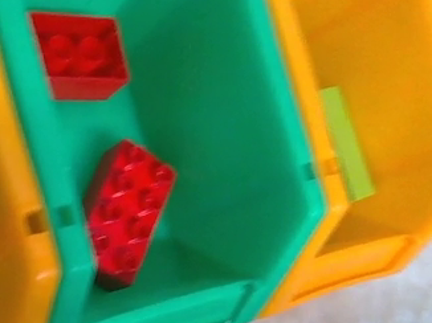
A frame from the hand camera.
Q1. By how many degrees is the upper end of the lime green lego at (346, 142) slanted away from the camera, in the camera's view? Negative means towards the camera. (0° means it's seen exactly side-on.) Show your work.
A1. Ends: upper (328, 86); lower (364, 198)
Axis, lower to upper (right, down, forward): (-0.34, -0.93, 0.12)
Result: 4

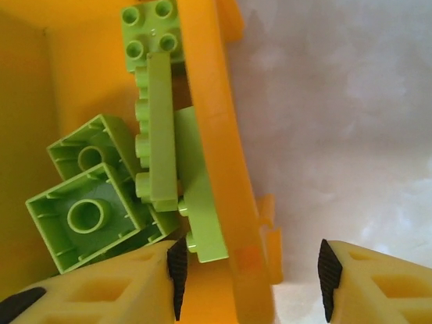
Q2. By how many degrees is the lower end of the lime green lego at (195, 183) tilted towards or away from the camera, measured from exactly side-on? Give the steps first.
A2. Ends: lower (209, 261); upper (182, 108)
Axis, upper to lower (right, down, forward): (0.18, 0.98, 0.01)
Result: 4 deg away

